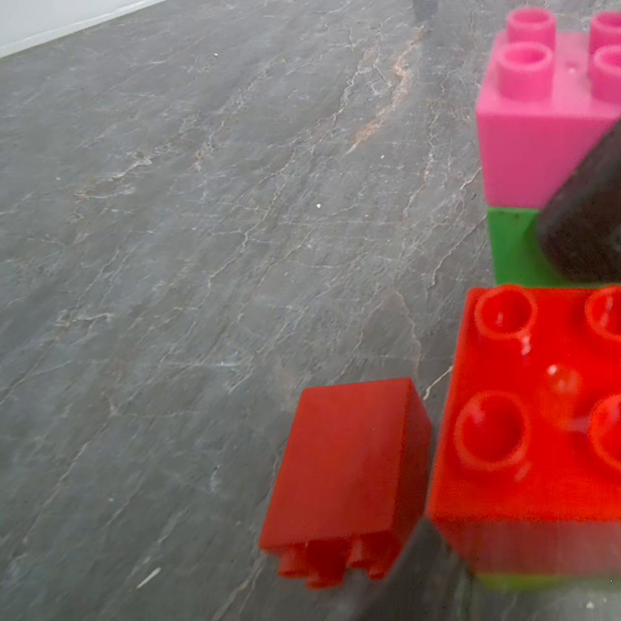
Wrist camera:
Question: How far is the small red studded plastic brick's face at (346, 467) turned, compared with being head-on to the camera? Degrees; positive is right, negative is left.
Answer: -21

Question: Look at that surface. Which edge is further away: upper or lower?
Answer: the upper edge

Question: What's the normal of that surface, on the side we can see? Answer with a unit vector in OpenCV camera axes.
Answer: [-0.36, -0.59, -0.72]

